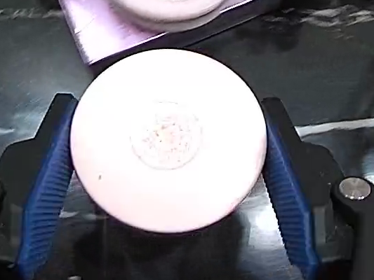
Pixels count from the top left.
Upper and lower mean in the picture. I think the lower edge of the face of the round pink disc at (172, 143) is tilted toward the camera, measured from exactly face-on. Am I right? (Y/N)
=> Y
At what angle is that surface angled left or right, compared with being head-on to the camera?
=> right by 1°
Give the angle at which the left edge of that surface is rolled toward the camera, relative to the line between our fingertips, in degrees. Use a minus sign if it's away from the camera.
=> -1
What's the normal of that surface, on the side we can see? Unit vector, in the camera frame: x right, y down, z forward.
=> [0.05, -0.29, -0.96]
